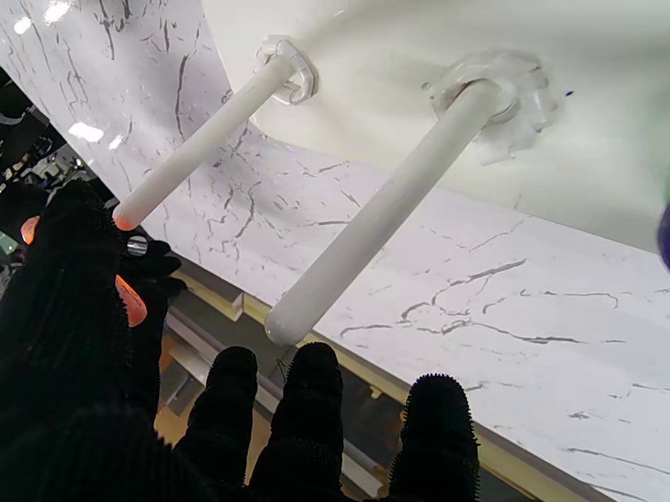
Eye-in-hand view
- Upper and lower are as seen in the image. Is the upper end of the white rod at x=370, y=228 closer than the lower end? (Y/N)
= N
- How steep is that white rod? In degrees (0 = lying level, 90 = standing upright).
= 87°.
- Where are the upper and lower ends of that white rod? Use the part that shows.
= x=496, y=85 and x=272, y=340
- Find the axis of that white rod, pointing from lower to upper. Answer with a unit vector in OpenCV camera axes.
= x=0.60, y=-0.71, z=0.37
